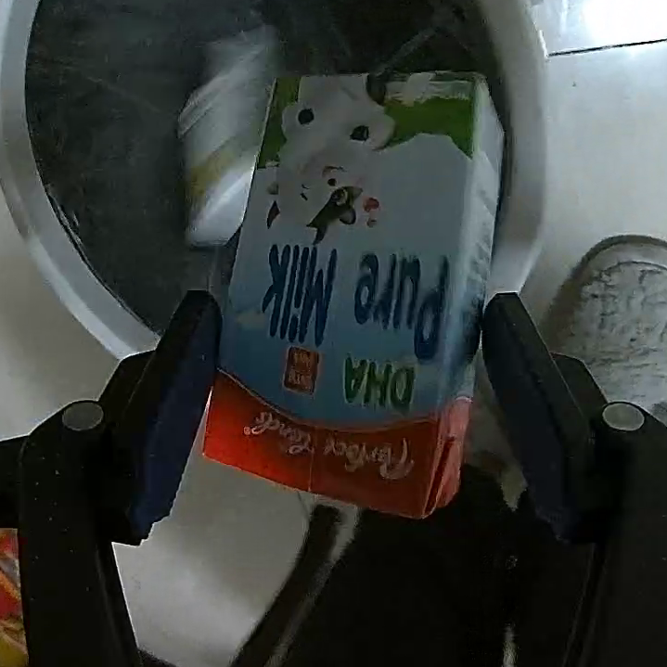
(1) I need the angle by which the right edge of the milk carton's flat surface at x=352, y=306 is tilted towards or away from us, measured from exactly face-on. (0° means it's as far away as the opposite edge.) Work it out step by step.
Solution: Normal (right, down, forward): [-0.36, -0.01, -0.93]
Result: 19 degrees towards
